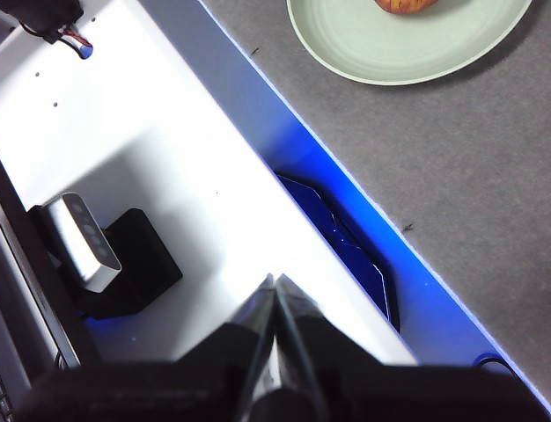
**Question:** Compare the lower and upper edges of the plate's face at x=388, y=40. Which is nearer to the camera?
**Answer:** The lower edge.

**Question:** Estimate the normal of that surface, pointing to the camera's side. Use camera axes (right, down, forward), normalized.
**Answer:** x=-0.30, y=-0.20, z=-0.93

